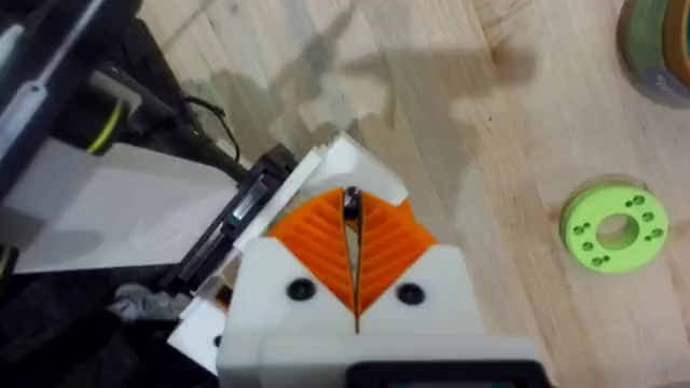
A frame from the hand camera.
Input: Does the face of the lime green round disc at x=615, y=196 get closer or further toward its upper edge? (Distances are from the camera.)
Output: Closer
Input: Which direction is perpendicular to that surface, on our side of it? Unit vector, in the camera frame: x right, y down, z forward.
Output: (-0.14, 0.28, -0.95)
